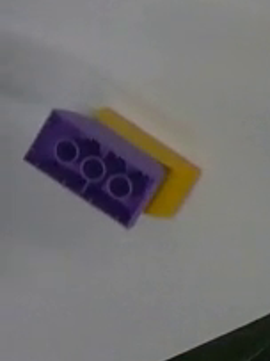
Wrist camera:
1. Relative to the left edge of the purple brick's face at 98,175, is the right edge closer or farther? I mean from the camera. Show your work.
Normal (right, down, forward): x=-0.57, y=0.07, z=-0.82
Result: closer
